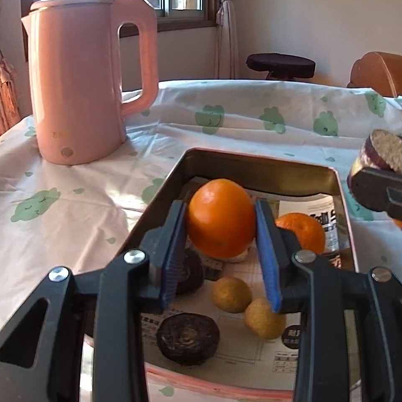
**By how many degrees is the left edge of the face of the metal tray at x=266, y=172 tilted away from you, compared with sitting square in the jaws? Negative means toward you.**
14

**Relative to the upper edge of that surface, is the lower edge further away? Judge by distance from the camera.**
yep

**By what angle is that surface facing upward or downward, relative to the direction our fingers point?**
down by 17 degrees

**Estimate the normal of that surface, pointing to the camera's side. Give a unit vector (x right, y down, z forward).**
(-0.29, 0.69, -0.67)

